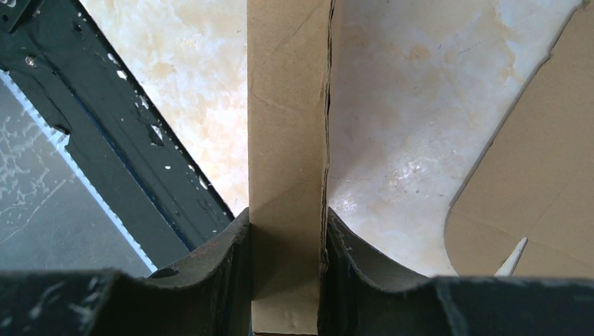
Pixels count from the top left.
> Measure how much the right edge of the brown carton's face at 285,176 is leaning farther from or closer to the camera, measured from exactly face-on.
closer by 8 deg
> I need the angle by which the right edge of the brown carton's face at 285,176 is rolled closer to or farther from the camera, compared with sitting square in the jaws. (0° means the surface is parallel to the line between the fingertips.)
closer by 6 deg
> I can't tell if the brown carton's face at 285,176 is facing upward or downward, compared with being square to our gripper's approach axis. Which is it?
up
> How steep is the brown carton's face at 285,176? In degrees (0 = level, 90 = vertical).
9 deg
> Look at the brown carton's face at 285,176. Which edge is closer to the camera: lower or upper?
upper
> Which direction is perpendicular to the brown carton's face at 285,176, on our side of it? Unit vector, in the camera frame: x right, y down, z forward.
x=-0.10, y=0.20, z=-0.97
